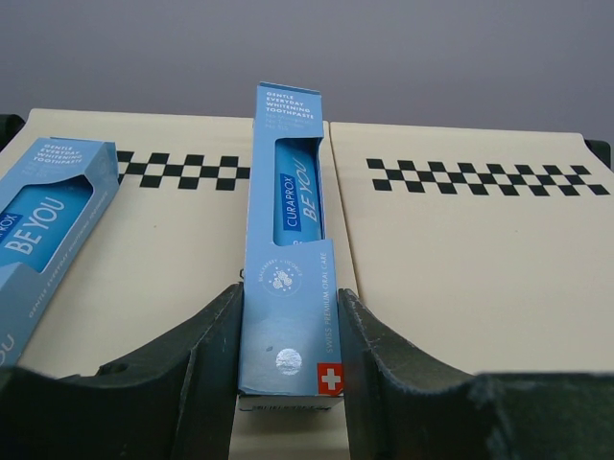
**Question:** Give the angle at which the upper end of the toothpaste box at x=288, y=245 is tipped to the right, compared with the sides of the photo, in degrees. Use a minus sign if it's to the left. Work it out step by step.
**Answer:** Ends: upper x=286, y=84; lower x=289, y=409
Result: -1

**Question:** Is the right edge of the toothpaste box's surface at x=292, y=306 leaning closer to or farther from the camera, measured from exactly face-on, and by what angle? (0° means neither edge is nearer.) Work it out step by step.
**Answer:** Normal (right, down, forward): [0.12, -0.56, -0.82]
Result: farther by 5°

